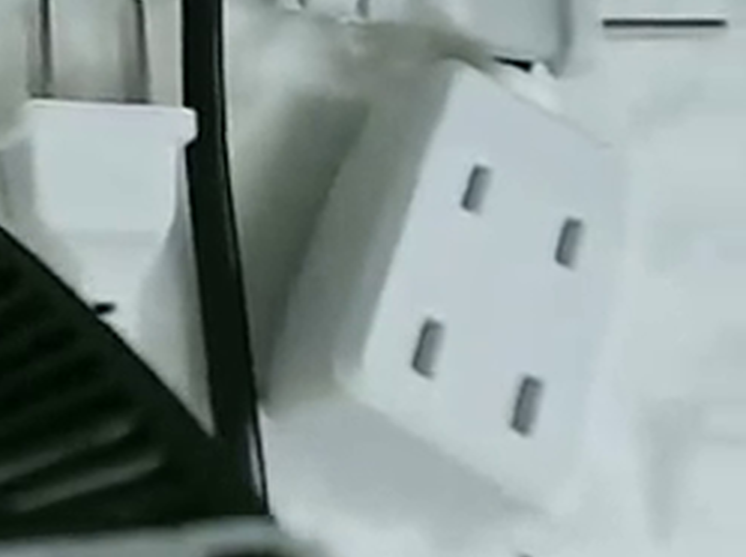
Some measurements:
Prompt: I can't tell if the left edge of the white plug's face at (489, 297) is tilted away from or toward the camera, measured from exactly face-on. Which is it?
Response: toward

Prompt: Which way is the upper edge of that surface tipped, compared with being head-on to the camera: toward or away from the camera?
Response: away

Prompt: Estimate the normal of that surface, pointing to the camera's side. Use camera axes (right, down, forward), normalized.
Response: [0.51, -0.28, -0.81]

